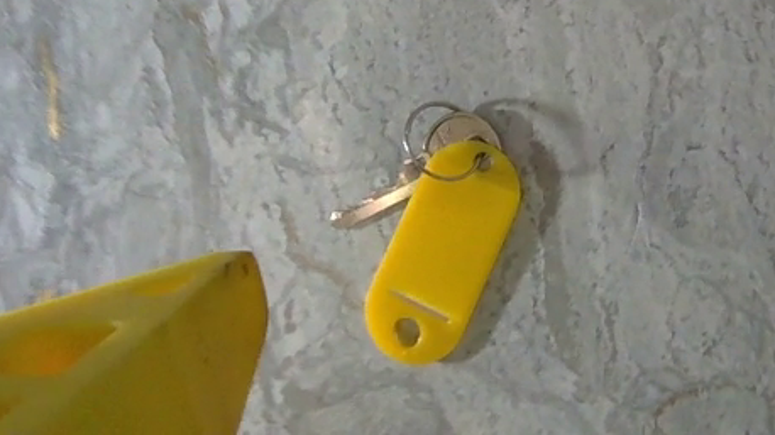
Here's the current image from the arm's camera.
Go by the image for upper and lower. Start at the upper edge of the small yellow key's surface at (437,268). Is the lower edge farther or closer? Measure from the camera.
Farther
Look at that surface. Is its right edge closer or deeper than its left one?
Closer
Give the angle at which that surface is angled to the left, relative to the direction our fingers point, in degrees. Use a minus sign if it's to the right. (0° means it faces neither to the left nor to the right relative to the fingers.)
6
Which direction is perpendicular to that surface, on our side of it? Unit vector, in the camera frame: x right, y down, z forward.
(-0.30, 0.14, -0.95)
